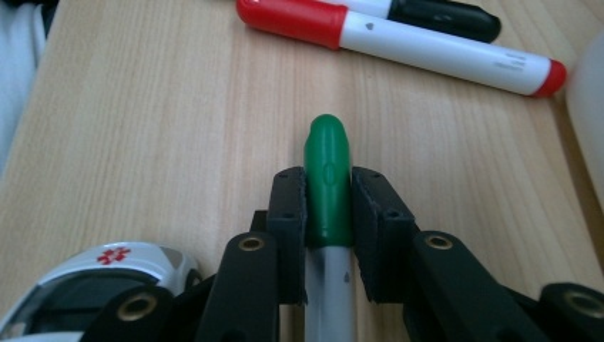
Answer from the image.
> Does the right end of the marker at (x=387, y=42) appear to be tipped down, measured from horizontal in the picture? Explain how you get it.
Ends: right (x=564, y=81); left (x=236, y=10)
Result: yes
